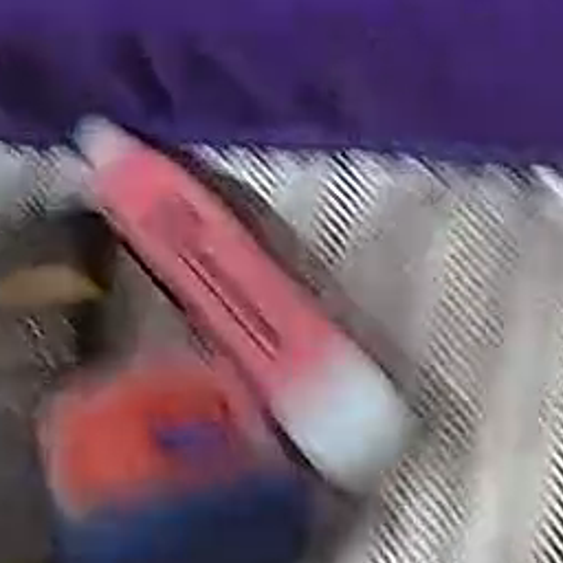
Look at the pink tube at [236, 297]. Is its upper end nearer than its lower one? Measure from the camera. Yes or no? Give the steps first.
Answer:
Ends: upper [83, 124]; lower [393, 467]
Axis, lower to upper (right, down, forward): (-0.53, -0.55, 0.64)
Result: no
